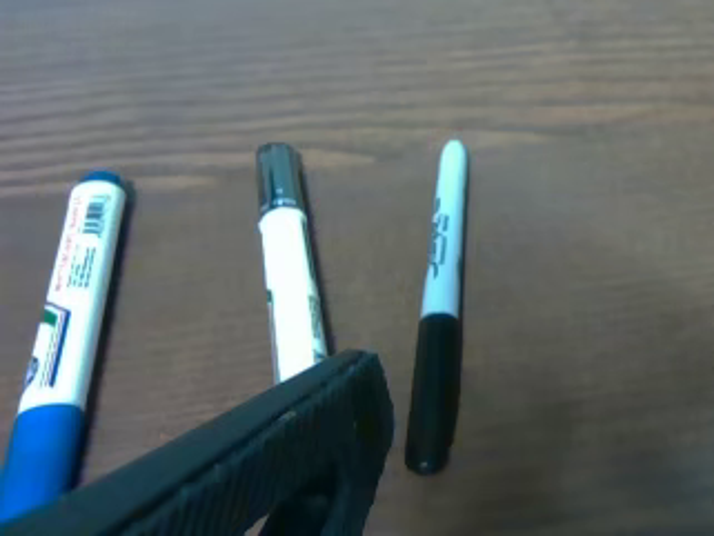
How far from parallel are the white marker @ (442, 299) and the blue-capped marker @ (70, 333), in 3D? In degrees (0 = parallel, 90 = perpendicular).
14 degrees
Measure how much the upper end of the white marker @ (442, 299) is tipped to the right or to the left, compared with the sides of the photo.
4 degrees right
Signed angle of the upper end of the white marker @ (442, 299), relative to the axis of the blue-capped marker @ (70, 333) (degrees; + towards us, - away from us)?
4
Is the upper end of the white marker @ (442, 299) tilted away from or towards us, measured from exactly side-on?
away
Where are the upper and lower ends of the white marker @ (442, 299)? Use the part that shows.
(453, 140) and (430, 472)
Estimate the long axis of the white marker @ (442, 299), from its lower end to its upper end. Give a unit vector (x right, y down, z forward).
x=0.10, y=-0.84, z=0.53
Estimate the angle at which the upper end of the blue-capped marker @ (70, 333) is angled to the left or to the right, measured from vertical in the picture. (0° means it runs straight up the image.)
10 degrees right
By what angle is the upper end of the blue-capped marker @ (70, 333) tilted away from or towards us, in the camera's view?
36 degrees away
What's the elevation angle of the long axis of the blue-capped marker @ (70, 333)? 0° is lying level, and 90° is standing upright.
2 degrees
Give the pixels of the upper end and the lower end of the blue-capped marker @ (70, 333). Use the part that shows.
(98, 171) and (35, 515)
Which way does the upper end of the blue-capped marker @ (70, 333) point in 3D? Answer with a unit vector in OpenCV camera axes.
x=-0.12, y=-0.78, z=0.61
